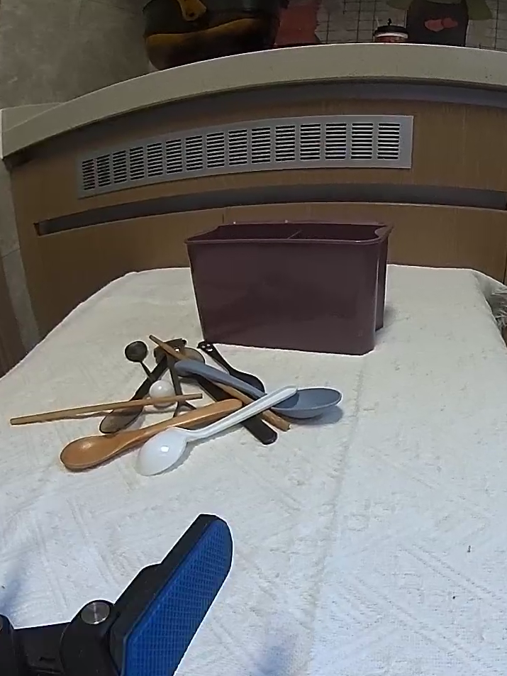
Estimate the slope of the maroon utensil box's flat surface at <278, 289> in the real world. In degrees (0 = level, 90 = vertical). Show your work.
Normal (right, down, forward): [-0.42, 0.44, -0.79]
Up: [-0.13, -0.90, -0.42]
Result: 89 degrees
